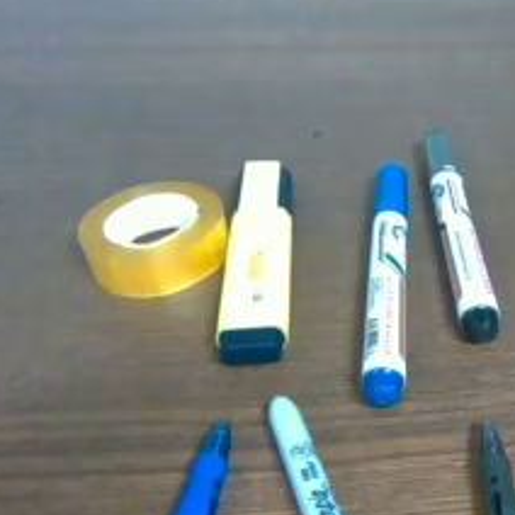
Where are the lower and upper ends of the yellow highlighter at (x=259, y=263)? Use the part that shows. (x=249, y=365) and (x=270, y=160)
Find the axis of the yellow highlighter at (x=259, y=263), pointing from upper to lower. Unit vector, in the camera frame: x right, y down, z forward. (-0.08, 0.65, -0.76)
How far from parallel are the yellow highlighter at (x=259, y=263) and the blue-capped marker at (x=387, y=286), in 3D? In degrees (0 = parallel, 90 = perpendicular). 4 deg.
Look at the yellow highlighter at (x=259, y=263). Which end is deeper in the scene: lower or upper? Upper.
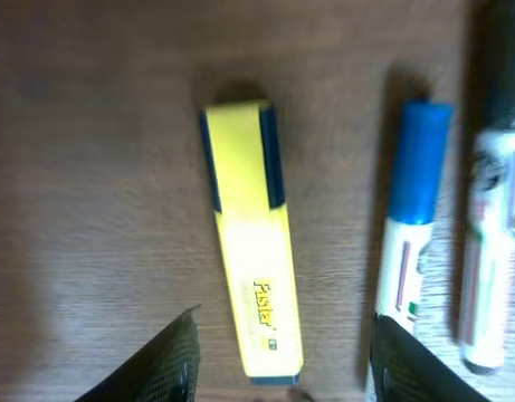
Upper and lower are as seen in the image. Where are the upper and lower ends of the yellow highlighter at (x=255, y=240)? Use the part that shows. (x=240, y=103) and (x=272, y=388)
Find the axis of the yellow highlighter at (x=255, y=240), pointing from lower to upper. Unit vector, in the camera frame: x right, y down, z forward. (-0.09, -0.92, -0.39)
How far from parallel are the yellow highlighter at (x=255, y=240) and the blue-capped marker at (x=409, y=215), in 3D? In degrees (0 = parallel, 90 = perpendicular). 4 deg.
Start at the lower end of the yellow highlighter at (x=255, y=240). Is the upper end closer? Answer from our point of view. Yes.
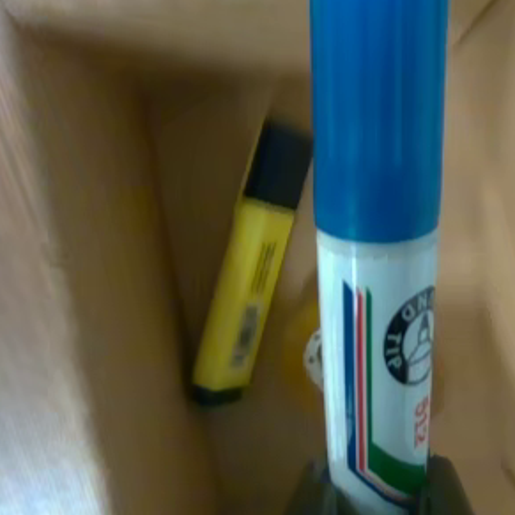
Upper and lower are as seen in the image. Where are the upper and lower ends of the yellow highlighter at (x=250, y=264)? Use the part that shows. (x=288, y=126) and (x=212, y=406)
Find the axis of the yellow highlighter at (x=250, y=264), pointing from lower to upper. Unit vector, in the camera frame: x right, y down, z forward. (0.26, -0.96, -0.12)
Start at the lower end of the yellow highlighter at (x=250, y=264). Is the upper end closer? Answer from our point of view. Yes.
